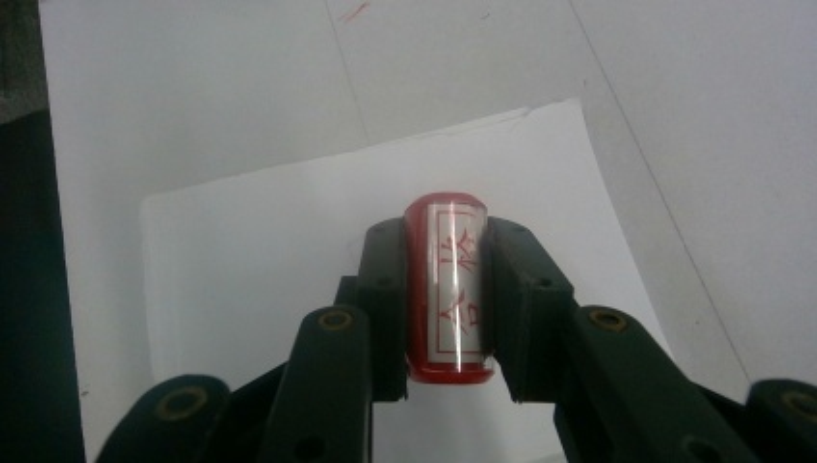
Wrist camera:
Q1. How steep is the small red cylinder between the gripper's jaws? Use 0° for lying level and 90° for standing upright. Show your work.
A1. Ends: upper (443, 193); lower (445, 382)
Axis, lower to upper (right, down, forward): x=0.02, y=-0.95, z=0.32
Up: x=0.01, y=-0.26, z=-0.97
Result: 4 degrees.

